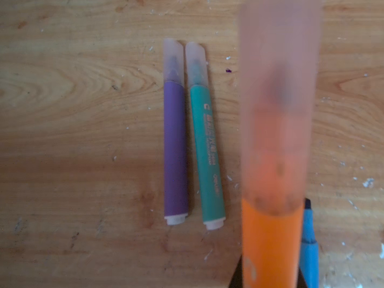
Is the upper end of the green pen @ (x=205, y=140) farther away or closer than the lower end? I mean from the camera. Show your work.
Ends: upper (x=194, y=42); lower (x=214, y=229)
Axis, lower to upper (right, down, forward): x=-0.08, y=-0.95, z=0.31
Result: farther away
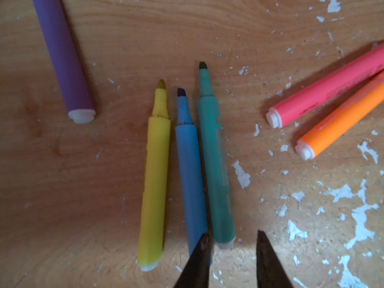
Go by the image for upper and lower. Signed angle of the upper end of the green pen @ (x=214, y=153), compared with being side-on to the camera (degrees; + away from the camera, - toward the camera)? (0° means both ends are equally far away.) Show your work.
Ends: upper (x=202, y=61); lower (x=226, y=249)
Axis, lower to upper (right, down, forward): x=-0.12, y=-0.99, z=0.08
Result: 0
